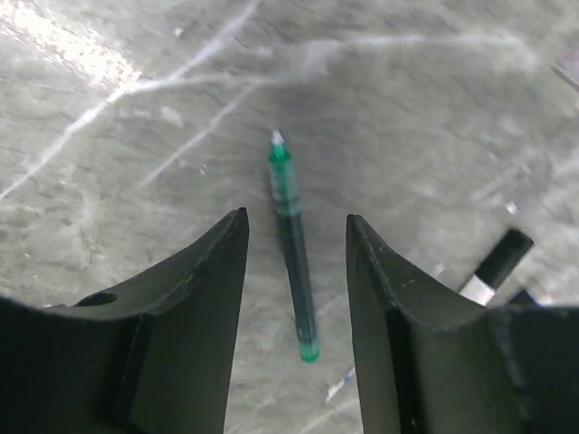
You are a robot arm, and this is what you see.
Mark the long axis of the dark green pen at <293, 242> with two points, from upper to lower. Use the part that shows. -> <275, 130> and <312, 361>
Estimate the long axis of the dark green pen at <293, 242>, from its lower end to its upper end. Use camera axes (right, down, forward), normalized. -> [-0.14, -0.84, -0.53]
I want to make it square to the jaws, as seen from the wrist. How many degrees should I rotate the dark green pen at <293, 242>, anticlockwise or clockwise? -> turn it clockwise by 7 deg
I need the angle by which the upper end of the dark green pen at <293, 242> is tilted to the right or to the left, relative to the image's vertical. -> left by 9 deg
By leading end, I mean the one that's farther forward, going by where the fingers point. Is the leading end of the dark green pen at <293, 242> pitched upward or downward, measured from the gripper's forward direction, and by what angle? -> up by 66 deg
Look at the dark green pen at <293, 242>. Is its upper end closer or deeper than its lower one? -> closer
